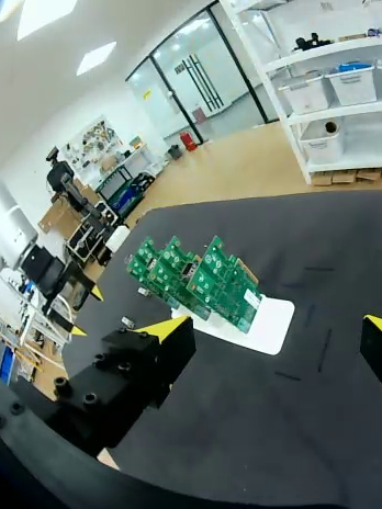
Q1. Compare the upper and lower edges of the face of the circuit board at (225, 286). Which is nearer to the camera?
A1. Upper.

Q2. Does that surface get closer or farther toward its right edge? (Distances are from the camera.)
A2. Farther.

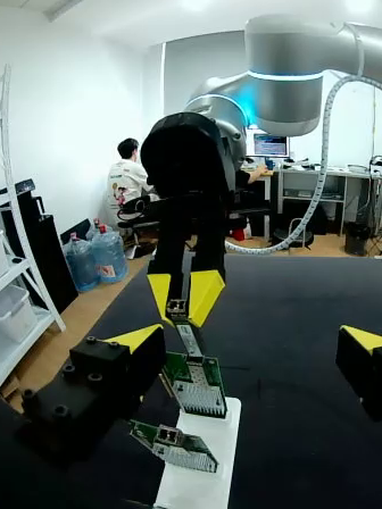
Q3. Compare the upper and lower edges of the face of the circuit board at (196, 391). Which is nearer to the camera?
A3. Upper.

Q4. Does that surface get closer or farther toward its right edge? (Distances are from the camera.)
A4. Closer.

